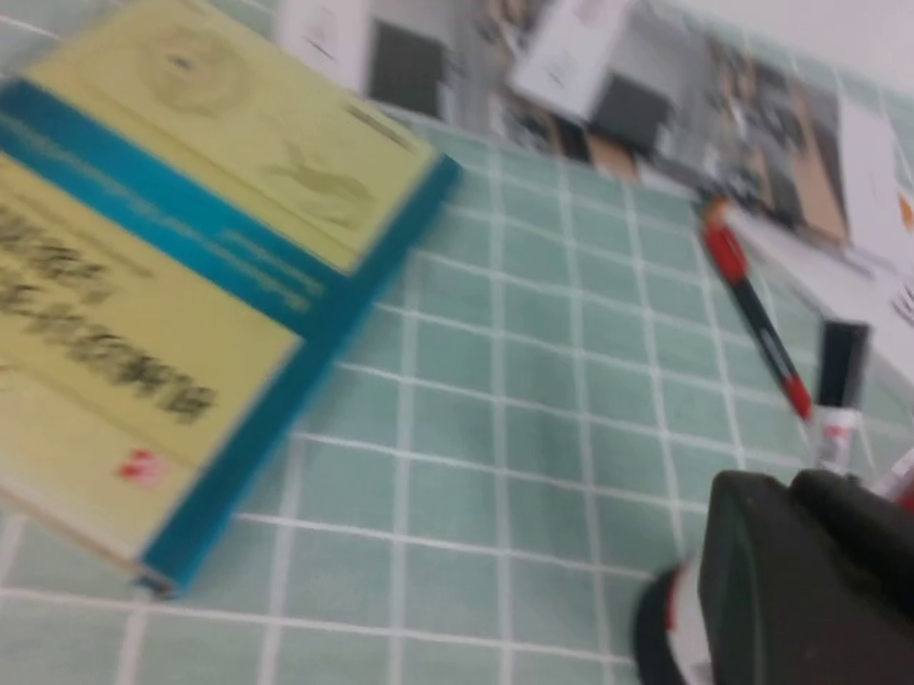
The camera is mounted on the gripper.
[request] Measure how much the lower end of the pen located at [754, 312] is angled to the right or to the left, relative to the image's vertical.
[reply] 26 deg right
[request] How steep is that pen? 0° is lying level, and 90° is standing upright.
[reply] 0 deg
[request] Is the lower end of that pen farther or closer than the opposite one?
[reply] closer
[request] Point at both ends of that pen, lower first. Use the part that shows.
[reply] [808, 419] and [702, 207]
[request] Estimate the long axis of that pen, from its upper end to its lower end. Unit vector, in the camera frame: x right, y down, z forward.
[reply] x=0.27, y=0.86, z=-0.43
